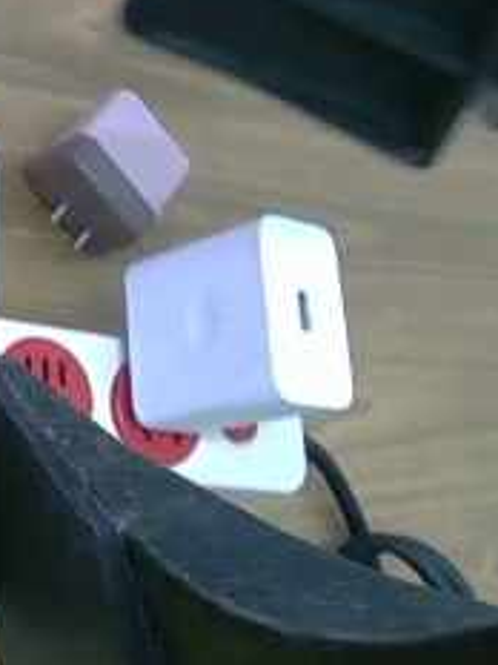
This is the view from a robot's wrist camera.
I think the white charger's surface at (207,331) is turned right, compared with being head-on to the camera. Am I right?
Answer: no
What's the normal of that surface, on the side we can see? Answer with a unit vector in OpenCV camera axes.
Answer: [-0.67, -0.09, -0.74]
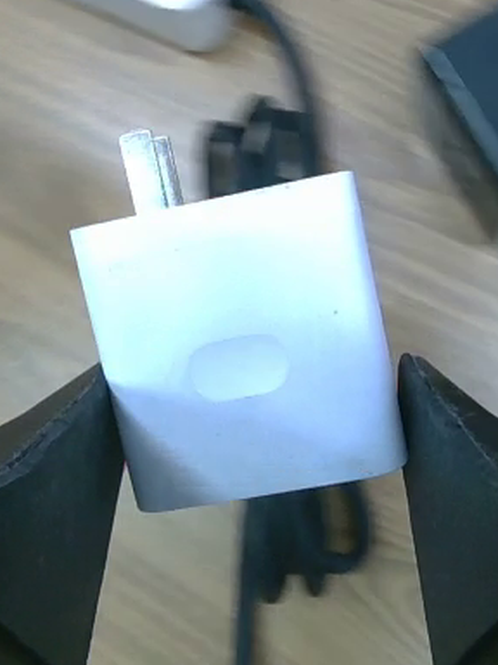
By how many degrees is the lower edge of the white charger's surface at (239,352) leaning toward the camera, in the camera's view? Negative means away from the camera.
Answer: -11
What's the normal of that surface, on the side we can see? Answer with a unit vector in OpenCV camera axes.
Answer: [-0.11, 0.16, -0.98]
